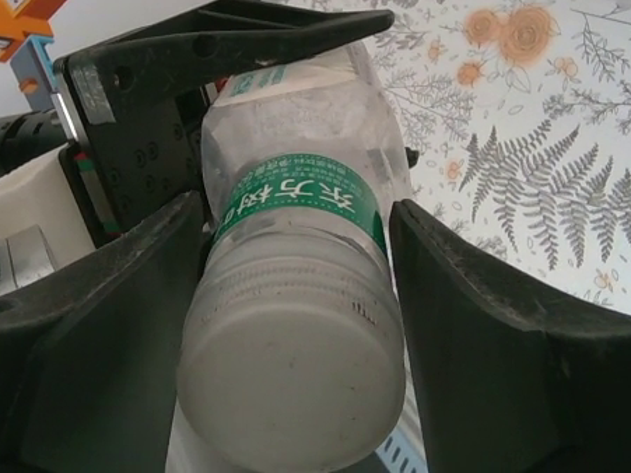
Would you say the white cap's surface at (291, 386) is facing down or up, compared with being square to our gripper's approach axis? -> up
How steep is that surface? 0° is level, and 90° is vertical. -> 53 degrees
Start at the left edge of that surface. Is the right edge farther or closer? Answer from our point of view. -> closer
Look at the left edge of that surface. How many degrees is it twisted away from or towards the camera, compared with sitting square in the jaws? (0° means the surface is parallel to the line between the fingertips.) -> 5 degrees away
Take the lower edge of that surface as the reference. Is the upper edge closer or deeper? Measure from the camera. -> closer
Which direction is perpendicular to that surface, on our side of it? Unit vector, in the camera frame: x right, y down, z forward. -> (-0.07, 0.46, -0.88)
